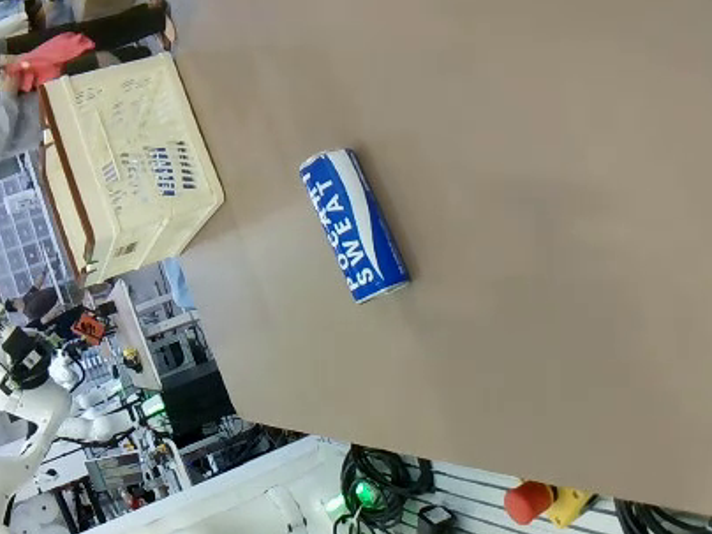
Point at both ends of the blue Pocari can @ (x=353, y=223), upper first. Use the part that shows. (x=320, y=153) and (x=384, y=293)
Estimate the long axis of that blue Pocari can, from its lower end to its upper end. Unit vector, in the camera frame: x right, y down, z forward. (-0.40, -0.91, 0.12)
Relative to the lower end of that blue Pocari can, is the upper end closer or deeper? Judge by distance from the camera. Deeper
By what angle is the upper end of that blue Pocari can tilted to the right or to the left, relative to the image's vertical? Left by 25°
